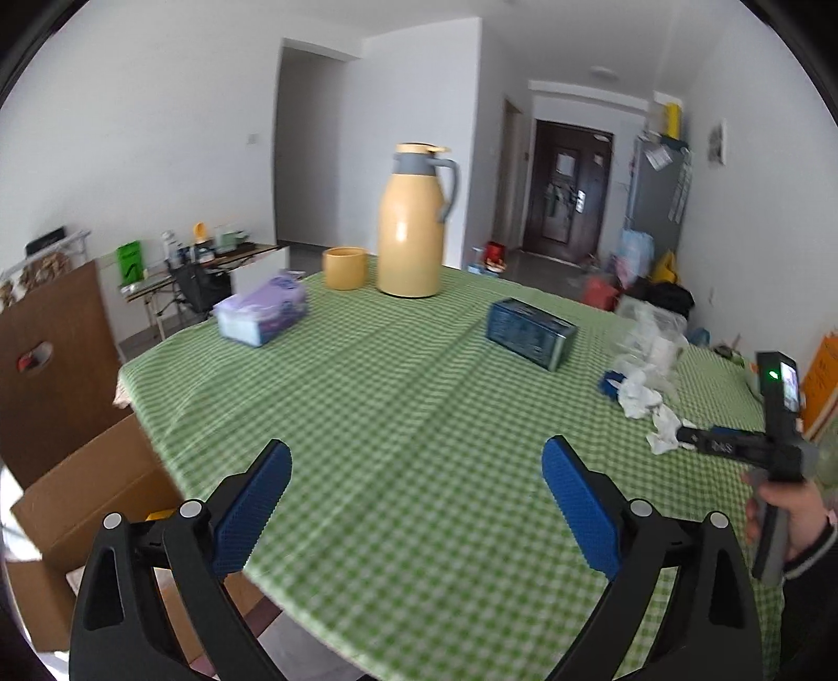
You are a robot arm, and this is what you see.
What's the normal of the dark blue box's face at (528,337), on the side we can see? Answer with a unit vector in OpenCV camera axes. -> (-0.72, 0.22, -0.65)
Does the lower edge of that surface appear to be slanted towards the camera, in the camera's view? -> Nope.
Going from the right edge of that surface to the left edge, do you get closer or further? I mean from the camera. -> Further.
